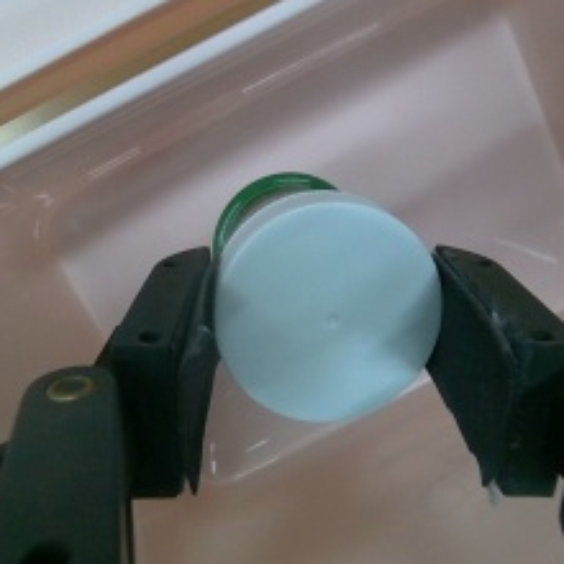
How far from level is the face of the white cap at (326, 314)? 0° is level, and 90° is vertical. 3 degrees.
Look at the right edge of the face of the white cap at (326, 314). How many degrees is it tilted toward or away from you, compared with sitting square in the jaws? 5 degrees away from me.
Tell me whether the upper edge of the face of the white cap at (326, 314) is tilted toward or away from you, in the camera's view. Toward me.
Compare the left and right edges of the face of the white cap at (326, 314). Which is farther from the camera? The right edge.
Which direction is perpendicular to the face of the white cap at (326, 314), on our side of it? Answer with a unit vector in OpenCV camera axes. [0.11, 0.22, -0.97]
